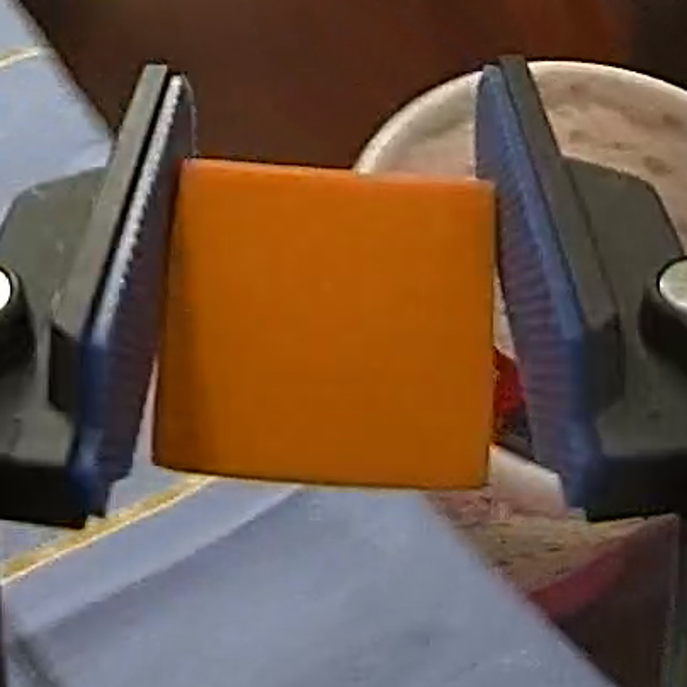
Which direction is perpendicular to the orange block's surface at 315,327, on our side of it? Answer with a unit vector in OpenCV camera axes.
x=0.03, y=-0.05, z=-1.00
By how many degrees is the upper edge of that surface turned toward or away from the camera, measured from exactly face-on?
4° away
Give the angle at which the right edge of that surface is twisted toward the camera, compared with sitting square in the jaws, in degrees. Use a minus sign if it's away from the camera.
-1
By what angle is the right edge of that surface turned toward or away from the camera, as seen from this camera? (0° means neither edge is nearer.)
1° away
